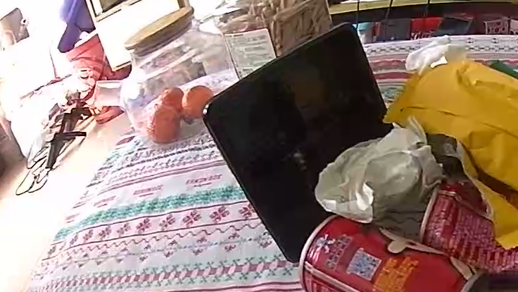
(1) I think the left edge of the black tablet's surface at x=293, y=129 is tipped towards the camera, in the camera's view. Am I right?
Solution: yes
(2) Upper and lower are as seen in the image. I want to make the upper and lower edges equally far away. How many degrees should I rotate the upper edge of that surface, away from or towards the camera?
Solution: turn it 1 degree towards the camera
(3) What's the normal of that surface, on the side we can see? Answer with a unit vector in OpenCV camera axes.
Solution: (0.48, 0.00, -0.88)
